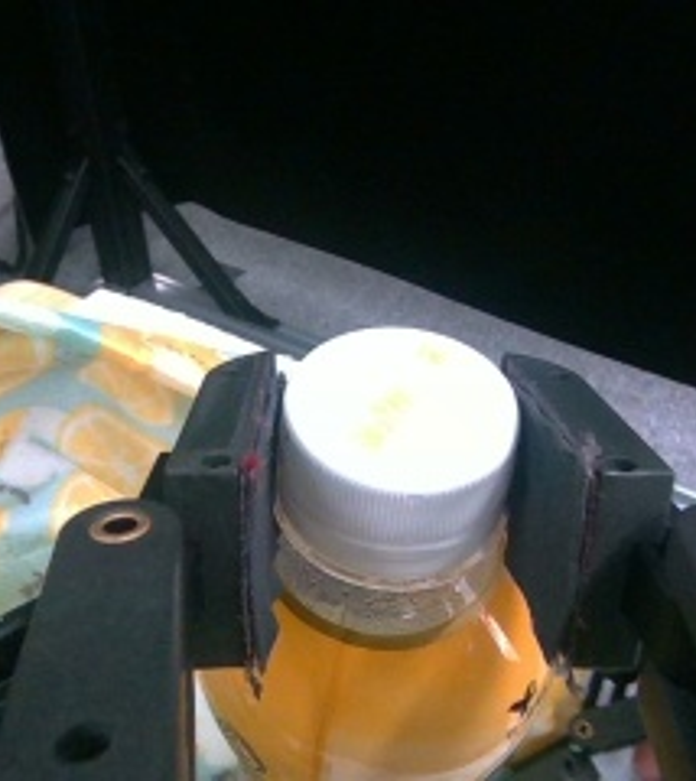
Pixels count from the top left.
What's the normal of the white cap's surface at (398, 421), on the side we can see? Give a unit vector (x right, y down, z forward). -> (0.05, -0.70, -0.71)
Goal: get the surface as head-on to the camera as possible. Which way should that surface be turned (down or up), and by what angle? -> Turn it 42 degrees down.
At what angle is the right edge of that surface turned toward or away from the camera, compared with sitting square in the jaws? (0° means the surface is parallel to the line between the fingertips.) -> 1 degree away from the camera.
